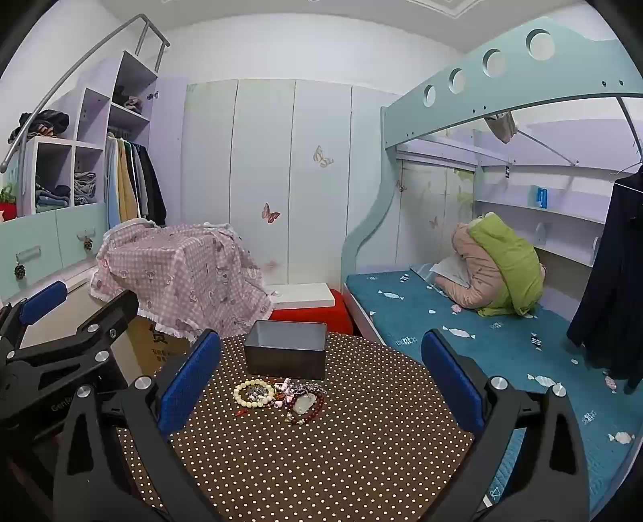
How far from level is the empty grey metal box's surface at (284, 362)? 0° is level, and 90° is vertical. 90°
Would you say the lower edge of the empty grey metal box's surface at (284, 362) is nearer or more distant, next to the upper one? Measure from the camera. more distant
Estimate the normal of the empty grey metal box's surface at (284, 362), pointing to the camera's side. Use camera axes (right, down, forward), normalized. x=-0.03, y=0.27, z=-0.96
